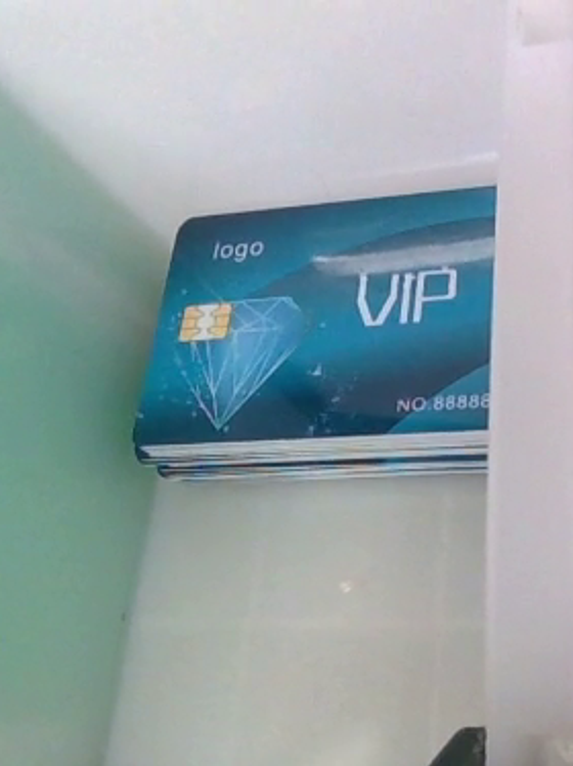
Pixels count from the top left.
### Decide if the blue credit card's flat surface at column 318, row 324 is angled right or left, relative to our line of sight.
Left

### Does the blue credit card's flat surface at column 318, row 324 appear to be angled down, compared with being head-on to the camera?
No

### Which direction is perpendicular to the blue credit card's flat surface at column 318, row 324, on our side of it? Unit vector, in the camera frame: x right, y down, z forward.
(-0.49, -0.38, -0.79)

